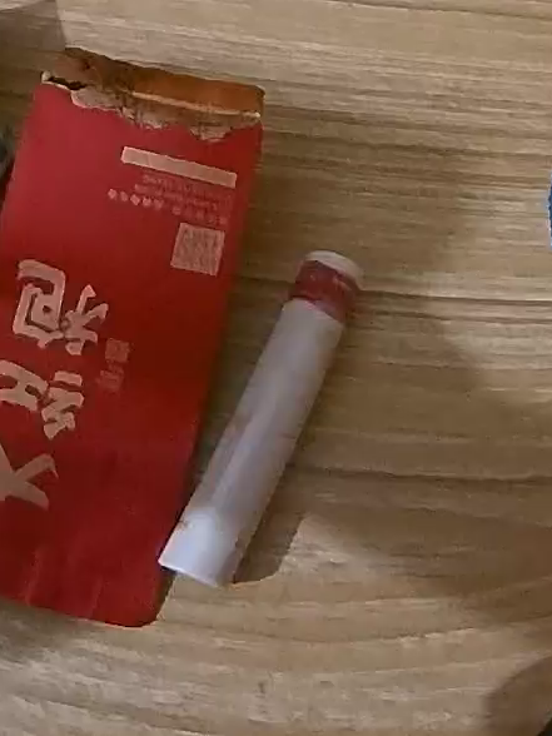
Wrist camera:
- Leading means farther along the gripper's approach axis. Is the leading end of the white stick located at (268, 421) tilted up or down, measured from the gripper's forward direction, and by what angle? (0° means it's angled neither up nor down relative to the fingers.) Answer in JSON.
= {"direction": "up", "degrees": 24}
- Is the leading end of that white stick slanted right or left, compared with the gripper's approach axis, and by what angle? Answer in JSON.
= {"direction": "right", "degrees": 26}
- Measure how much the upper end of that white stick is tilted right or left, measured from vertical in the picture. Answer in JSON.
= {"direction": "right", "degrees": 25}
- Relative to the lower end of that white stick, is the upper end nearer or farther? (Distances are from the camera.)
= farther
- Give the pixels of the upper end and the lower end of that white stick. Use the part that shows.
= (339, 254) and (188, 581)
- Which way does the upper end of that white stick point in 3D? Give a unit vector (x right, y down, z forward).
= [0.37, -0.87, 0.32]
